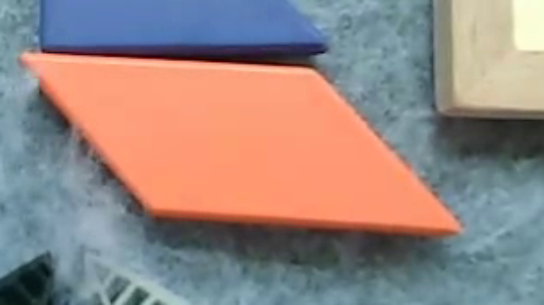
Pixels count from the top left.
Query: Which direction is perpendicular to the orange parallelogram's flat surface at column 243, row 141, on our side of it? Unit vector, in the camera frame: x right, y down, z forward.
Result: [0.13, -0.12, -0.98]
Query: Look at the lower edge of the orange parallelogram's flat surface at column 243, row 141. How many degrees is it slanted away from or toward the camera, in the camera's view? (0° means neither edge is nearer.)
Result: 8° toward the camera
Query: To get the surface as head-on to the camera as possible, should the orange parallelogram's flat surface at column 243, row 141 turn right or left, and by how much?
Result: turn it 6° left
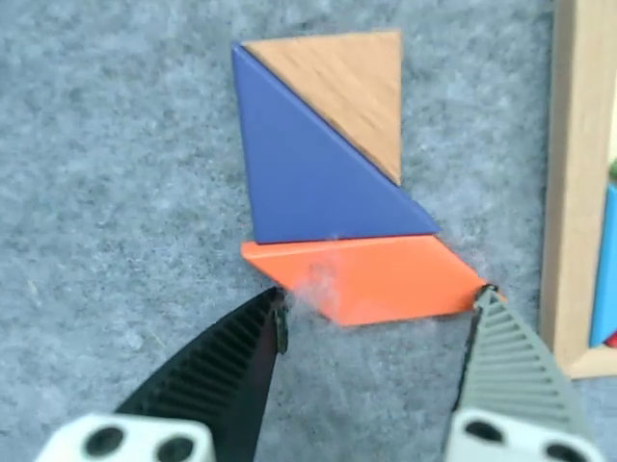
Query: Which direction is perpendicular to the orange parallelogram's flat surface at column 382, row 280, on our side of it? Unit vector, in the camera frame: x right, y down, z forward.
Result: [0.01, 0.46, -0.89]
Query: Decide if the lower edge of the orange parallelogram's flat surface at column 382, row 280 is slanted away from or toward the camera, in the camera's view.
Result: away from the camera
